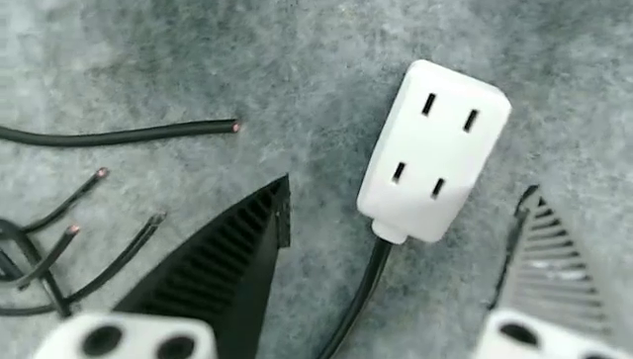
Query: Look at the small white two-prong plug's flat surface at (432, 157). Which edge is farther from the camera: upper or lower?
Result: Lower.
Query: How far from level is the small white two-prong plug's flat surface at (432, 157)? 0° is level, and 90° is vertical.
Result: 1°.
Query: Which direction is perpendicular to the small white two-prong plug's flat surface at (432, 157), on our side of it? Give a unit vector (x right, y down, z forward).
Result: (-0.25, 0.32, -0.91)
